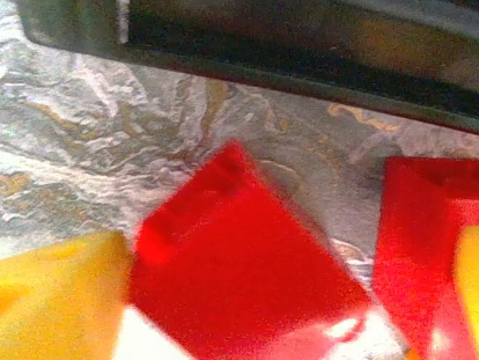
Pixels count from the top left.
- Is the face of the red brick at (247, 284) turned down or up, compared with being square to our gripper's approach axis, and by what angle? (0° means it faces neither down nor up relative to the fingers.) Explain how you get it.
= Normal (right, down, forward): x=0.06, y=0.34, z=-0.94
Fingers: x=0.09, y=-0.61, z=0.79
Result: 17° up
